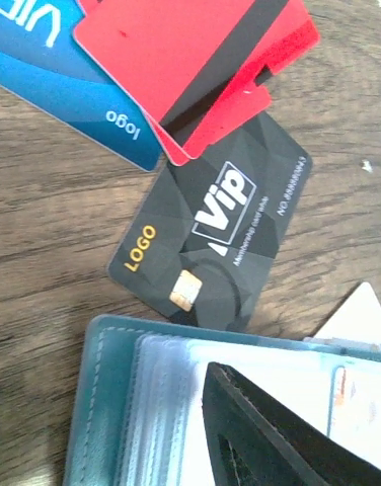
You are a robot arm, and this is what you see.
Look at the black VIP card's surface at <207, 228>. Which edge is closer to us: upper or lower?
lower

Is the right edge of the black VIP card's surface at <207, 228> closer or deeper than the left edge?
deeper

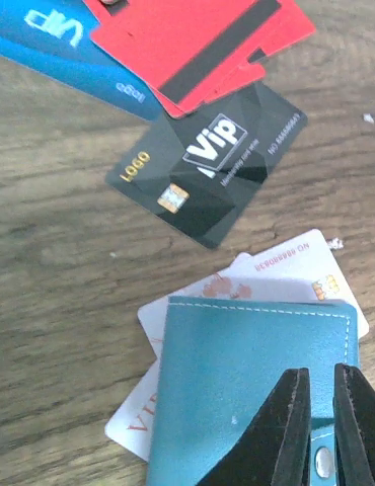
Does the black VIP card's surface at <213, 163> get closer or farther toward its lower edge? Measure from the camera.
closer

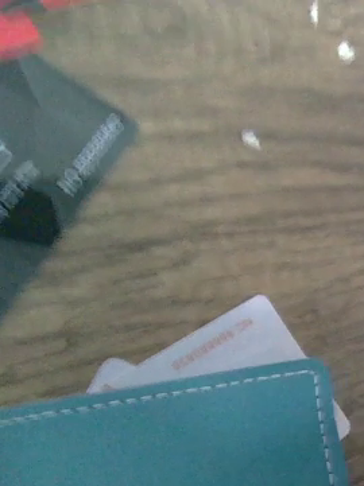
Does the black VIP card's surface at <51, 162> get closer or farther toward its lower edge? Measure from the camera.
closer

